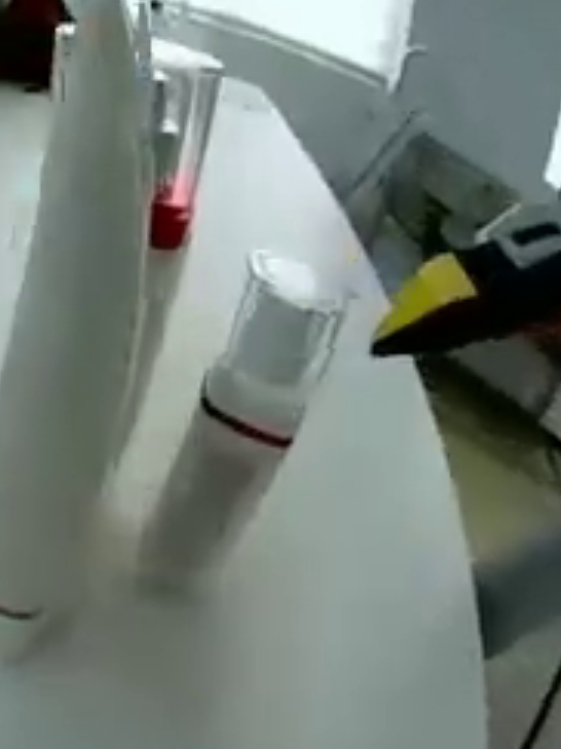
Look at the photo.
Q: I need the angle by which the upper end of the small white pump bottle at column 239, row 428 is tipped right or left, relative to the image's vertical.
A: 25 deg right
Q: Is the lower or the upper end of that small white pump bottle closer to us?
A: upper
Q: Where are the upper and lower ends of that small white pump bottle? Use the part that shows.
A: column 306, row 264 and column 156, row 587
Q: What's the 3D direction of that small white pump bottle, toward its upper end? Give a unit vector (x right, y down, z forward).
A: (0.42, -0.82, -0.39)
